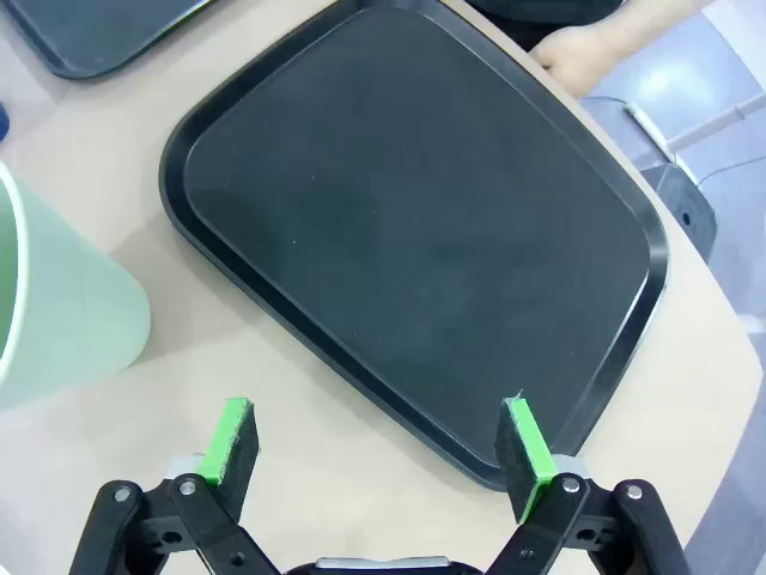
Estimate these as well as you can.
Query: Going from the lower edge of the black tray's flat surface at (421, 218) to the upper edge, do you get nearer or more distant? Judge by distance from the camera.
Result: More distant
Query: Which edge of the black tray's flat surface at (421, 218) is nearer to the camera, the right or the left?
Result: Left
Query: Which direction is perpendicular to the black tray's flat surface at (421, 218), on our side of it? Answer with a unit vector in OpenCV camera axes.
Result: x=0.21, y=-0.12, z=-0.97
